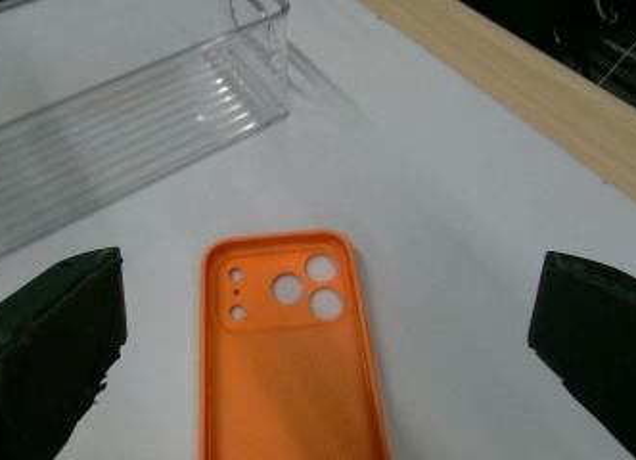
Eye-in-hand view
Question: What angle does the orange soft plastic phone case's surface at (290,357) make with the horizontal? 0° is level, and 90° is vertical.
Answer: 0 deg

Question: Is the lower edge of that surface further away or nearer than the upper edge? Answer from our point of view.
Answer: nearer

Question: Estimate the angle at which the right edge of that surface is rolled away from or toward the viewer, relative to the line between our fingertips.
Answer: 4 deg toward the viewer

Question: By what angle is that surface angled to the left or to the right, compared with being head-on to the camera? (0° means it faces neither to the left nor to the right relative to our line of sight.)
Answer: 3 deg to the left

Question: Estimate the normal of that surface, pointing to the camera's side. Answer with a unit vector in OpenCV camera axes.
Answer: [0.01, -0.52, -0.85]

